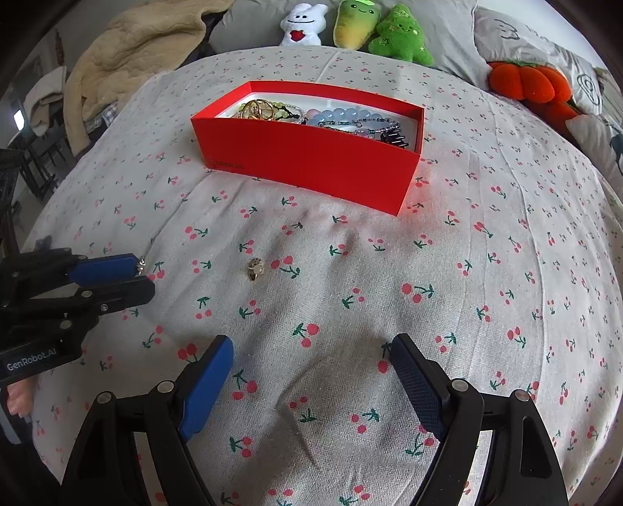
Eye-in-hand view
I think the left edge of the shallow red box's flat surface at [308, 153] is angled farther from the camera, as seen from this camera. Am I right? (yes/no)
Yes.
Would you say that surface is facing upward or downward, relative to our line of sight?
Down.
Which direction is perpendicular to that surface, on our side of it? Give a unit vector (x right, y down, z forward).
[-0.38, 0.77, -0.51]
